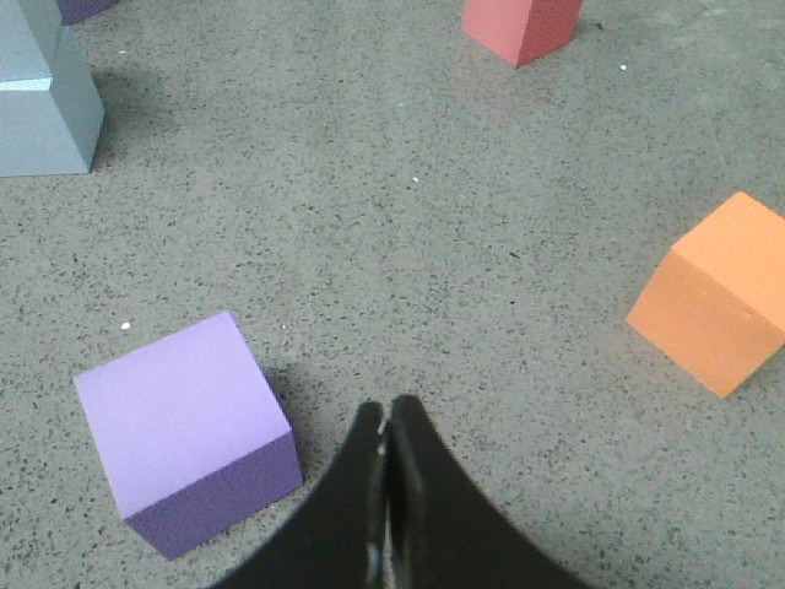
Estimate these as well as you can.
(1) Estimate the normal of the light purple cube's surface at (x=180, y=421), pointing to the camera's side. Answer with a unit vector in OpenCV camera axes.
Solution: (0.06, -0.56, -0.83)
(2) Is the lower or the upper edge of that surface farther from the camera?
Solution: upper
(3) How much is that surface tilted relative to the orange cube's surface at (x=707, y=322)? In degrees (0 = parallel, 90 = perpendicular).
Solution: 89°
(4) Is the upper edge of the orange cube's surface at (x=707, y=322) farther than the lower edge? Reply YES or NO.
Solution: NO
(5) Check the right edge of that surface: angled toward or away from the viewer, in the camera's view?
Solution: toward
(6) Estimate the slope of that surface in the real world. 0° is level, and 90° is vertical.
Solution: 89°
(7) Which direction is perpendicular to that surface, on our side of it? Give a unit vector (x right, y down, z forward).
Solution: (-0.77, 0.50, -0.41)
